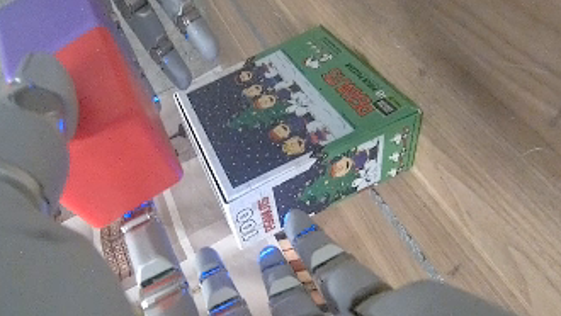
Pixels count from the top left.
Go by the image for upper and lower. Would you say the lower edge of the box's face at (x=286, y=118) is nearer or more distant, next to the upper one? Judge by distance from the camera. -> nearer
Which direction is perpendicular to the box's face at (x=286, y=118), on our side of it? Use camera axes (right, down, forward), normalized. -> x=-0.15, y=-0.74, z=-0.66
